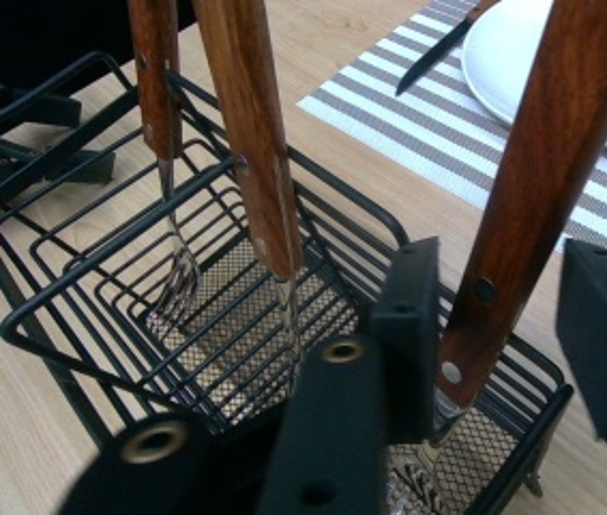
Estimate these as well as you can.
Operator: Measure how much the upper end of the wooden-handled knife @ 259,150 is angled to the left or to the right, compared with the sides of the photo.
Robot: 12° left
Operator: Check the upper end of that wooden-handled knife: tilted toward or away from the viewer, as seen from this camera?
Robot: toward
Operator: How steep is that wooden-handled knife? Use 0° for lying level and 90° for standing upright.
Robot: 70°
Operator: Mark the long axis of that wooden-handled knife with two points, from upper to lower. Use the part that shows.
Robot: 228,0 and 285,280
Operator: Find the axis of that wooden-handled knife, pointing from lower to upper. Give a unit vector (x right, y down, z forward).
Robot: [-0.12, -0.76, -0.63]
